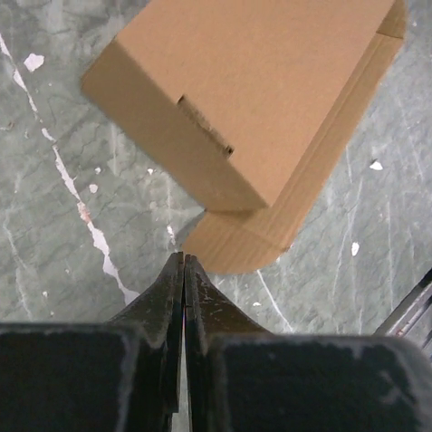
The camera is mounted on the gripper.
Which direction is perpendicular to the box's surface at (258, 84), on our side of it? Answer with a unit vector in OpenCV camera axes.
[0.53, -0.03, -0.85]

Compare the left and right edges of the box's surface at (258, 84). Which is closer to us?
Left.

